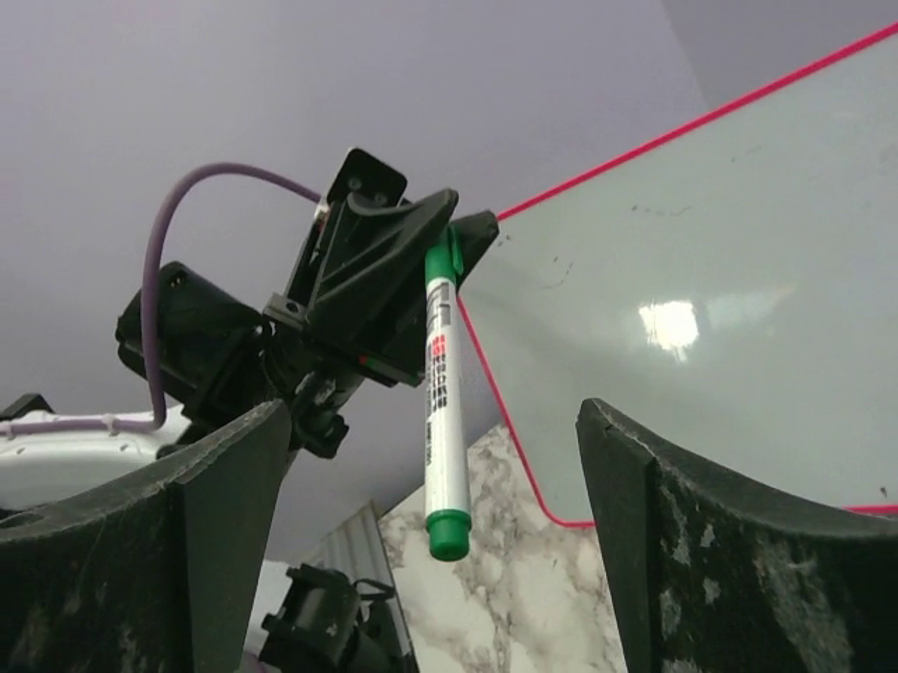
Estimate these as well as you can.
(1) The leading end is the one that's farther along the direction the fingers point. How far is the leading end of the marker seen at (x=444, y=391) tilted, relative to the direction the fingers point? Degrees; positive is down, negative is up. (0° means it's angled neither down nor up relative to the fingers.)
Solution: 10
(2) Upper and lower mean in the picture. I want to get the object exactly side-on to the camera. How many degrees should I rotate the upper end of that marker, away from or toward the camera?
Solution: turn it toward the camera by 50 degrees
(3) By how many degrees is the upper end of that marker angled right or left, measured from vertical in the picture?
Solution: left by 1 degree
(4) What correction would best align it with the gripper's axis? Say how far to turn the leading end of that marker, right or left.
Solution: turn it right by 1 degree
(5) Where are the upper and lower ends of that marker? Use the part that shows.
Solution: (x=441, y=229) and (x=447, y=561)
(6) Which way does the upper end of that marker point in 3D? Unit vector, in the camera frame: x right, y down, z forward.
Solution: (-0.02, -0.63, 0.78)
